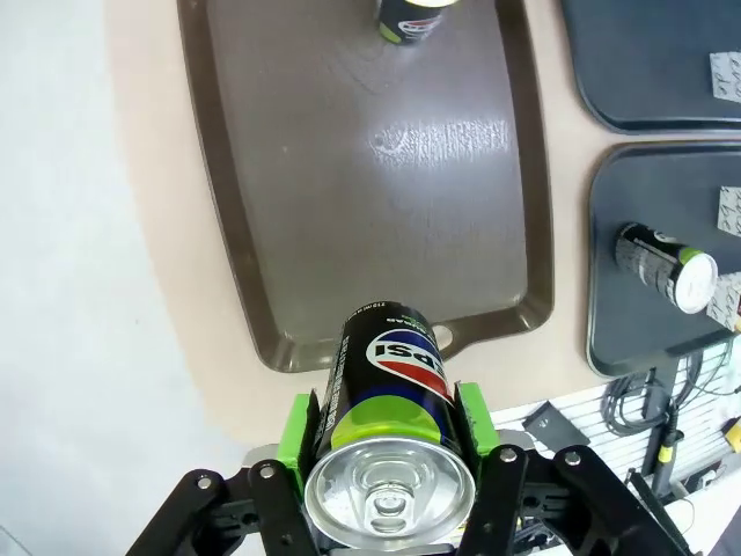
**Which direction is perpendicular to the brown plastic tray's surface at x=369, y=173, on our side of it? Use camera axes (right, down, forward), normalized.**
(0.03, 0.34, -0.94)

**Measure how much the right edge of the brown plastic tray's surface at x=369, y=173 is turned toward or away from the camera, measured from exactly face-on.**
away by 1°

